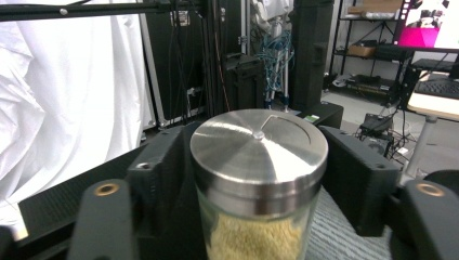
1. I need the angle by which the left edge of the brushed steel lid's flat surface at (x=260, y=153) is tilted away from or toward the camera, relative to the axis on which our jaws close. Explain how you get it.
Normal (right, down, forward): x=-0.03, y=-0.84, z=-0.54
Line between the fingertips: x=1.00, y=0.01, z=0.01
Result: away by 2°
